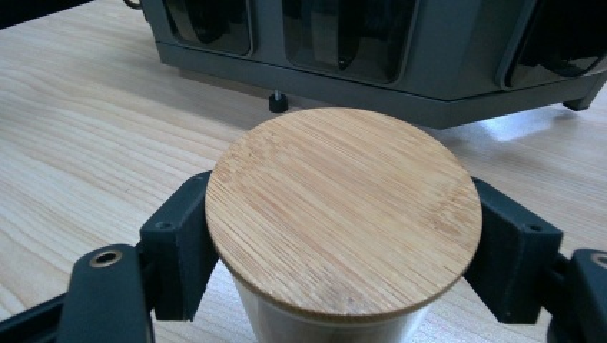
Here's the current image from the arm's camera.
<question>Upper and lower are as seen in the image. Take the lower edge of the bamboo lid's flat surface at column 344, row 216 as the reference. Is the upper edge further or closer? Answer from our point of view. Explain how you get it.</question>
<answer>Normal (right, down, forward): x=-0.02, y=-0.71, z=-0.70
Result: further</answer>
